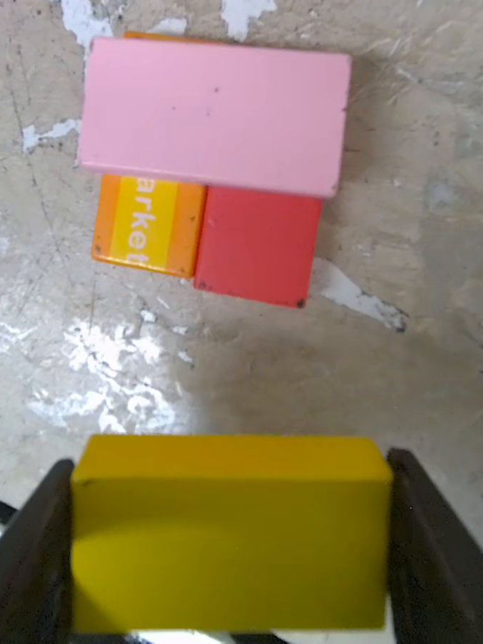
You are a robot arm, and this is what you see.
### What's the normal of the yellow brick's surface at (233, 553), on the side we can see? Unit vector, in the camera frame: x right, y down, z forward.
[0.10, 0.25, -0.96]

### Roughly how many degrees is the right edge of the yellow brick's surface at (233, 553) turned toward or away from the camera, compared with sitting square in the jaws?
3 degrees away from the camera.

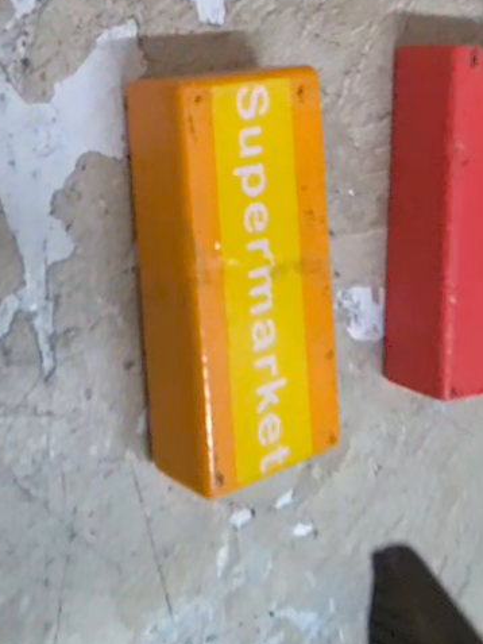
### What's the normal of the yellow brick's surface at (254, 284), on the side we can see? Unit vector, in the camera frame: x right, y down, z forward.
[0.62, 0.19, -0.76]

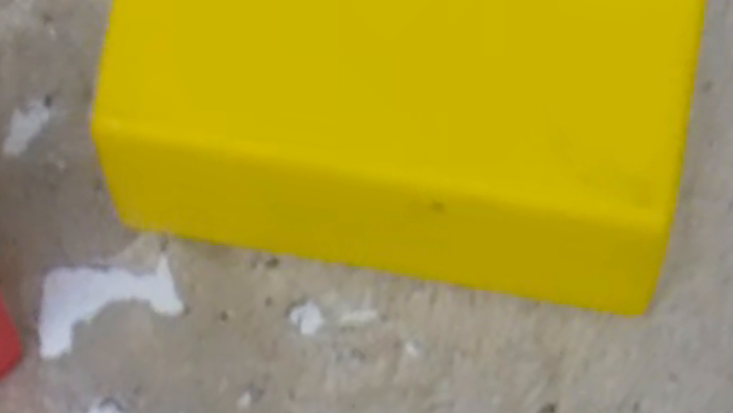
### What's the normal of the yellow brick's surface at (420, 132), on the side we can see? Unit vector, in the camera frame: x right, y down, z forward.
[-0.03, -0.60, -0.80]

